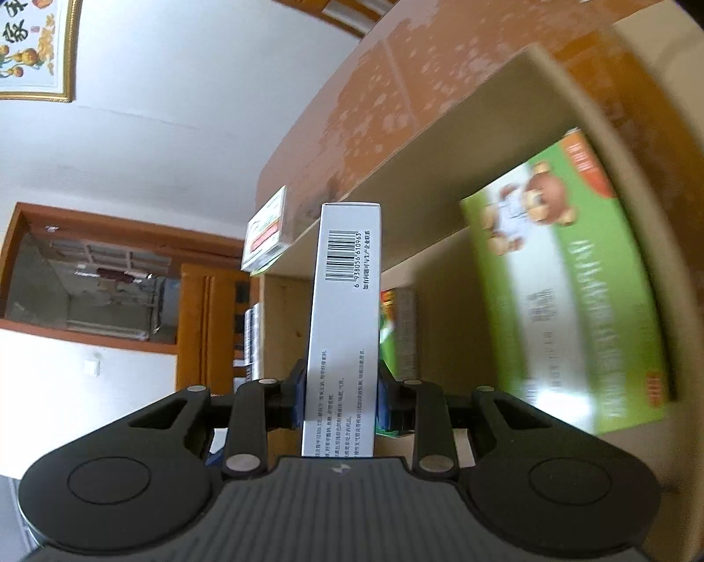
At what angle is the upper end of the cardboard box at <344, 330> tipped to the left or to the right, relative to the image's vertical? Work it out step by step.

Ends: upper <351, 202>; lower <337, 458>
Result: 3° to the right

